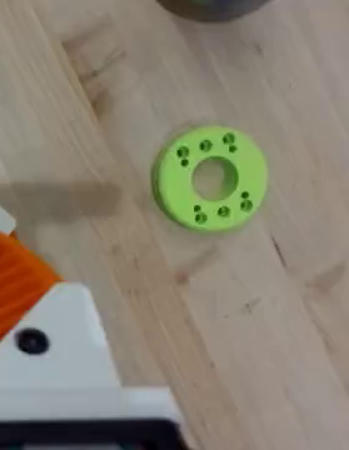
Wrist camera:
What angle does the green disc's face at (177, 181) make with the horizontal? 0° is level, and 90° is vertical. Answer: 1 deg.
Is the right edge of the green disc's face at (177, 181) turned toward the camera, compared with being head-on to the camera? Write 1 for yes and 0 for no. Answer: 0
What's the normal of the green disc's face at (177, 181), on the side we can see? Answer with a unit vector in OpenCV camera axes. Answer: [0.39, 0.06, -0.92]
